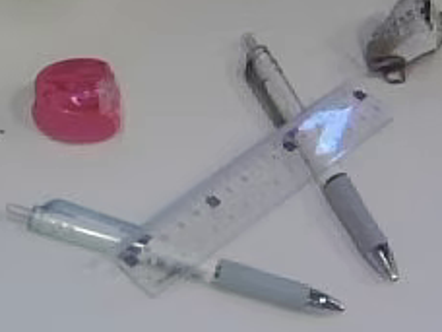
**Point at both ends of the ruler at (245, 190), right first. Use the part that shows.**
(375, 95) and (128, 275)

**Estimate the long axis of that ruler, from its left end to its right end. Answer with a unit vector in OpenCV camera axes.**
(0.66, -0.45, 0.60)

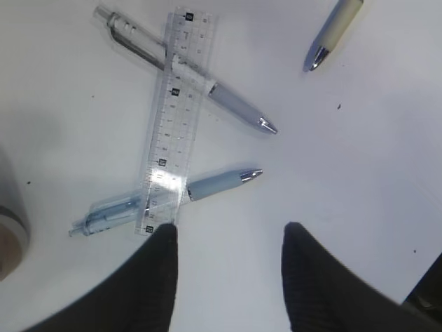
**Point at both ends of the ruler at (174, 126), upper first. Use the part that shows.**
(195, 10) and (154, 236)

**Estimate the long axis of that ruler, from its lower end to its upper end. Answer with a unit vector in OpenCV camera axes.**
(0.20, -0.96, -0.19)

